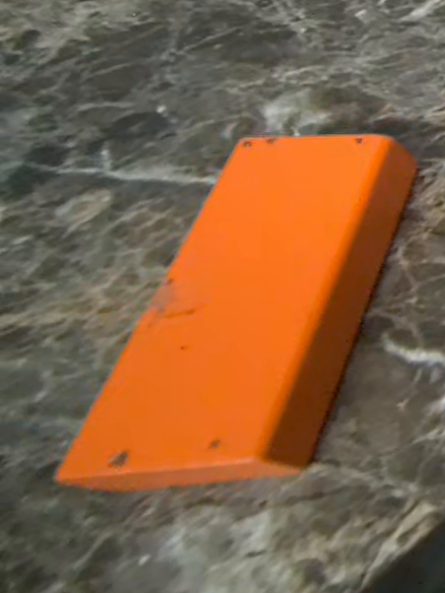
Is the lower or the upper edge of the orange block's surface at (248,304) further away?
The upper edge

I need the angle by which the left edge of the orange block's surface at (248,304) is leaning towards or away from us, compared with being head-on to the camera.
Away from us by 31 degrees

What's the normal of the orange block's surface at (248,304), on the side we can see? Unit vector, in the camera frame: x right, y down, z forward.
(-0.50, -0.36, -0.79)

